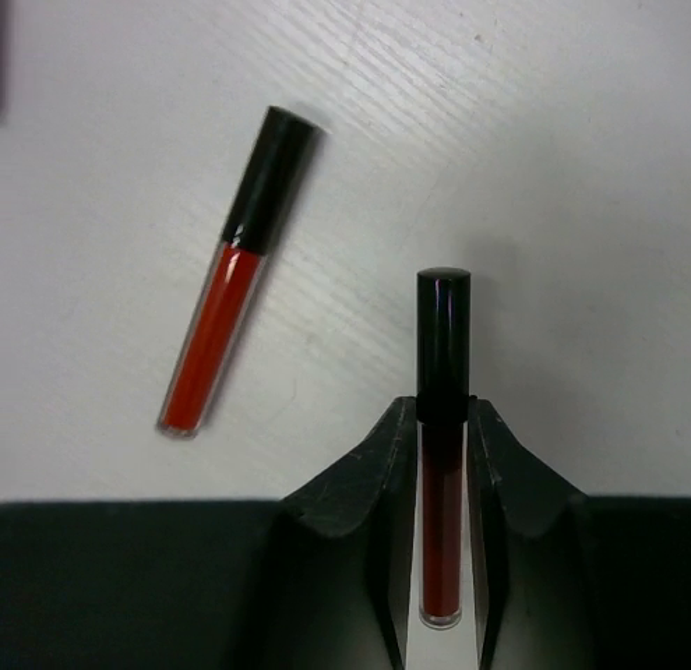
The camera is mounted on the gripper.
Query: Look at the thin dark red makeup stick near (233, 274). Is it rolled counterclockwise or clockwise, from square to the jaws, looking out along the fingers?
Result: CW
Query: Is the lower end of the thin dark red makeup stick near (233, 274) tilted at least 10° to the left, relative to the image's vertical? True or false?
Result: true
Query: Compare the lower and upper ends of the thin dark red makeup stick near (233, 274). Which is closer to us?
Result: upper
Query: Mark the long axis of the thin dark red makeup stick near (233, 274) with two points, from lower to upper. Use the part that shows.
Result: (175, 437) and (291, 113)
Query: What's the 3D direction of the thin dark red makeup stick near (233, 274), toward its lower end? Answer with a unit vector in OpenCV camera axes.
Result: x=-0.37, y=0.85, z=0.37
